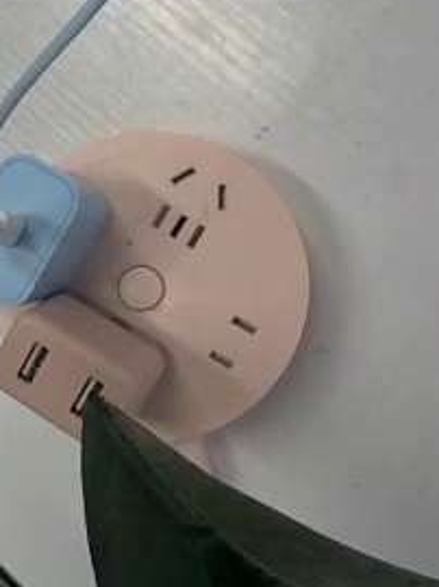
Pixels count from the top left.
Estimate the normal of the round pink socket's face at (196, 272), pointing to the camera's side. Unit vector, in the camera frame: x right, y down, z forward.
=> (-0.08, 0.00, -1.00)
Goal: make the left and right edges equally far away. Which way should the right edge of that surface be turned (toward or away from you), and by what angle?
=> Turn it away from me by 6 degrees
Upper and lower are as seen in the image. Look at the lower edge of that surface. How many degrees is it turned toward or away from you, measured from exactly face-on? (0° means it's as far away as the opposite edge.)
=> Toward by 1 degree
